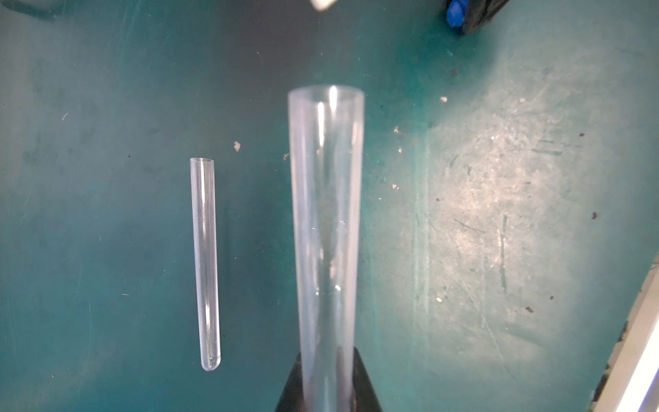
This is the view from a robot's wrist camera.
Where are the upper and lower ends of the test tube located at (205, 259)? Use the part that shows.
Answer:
(200, 158) and (210, 370)
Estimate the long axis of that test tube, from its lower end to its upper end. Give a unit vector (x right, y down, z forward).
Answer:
(-0.01, -1.00, -0.02)
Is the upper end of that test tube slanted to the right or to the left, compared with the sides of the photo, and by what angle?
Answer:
To the left by 3°
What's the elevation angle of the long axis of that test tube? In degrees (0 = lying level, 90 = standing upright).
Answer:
1°
